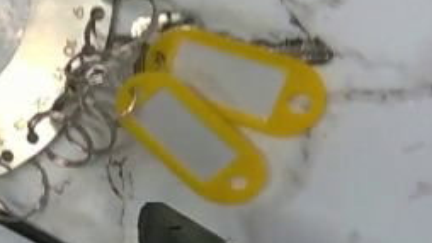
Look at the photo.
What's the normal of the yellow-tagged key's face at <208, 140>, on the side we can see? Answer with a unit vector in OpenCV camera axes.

x=-0.01, y=0.46, z=-0.89

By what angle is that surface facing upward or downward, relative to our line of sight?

down by 29 degrees

